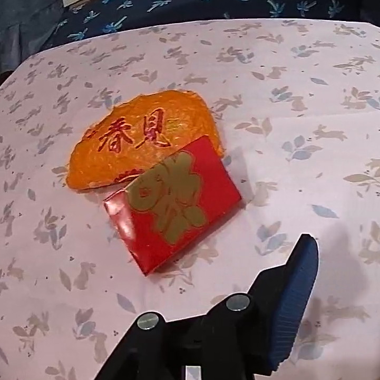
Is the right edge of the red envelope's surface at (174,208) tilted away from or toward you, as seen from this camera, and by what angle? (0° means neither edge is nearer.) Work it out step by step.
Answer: Normal (right, down, forward): (0.17, -0.09, -0.98)
Result: 7° away from me
